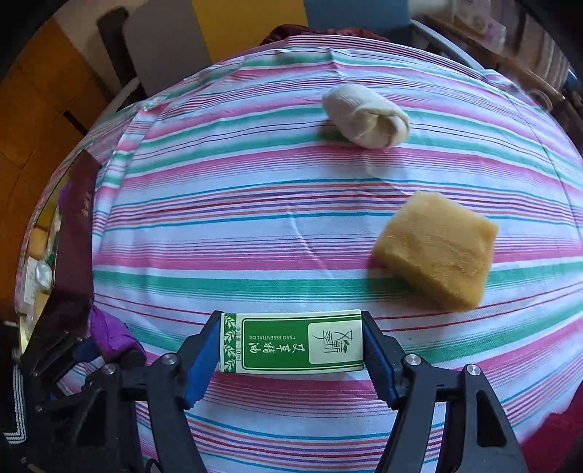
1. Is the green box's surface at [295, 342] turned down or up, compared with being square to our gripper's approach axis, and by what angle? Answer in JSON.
{"direction": "up", "degrees": 34}
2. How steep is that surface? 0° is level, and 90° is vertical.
5°
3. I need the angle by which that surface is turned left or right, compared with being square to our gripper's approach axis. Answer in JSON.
{"direction": "left", "degrees": 5}
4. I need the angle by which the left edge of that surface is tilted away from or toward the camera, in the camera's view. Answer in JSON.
{"direction": "away", "degrees": 3}
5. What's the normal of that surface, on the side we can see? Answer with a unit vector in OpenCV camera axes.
[-0.07, -0.41, -0.91]
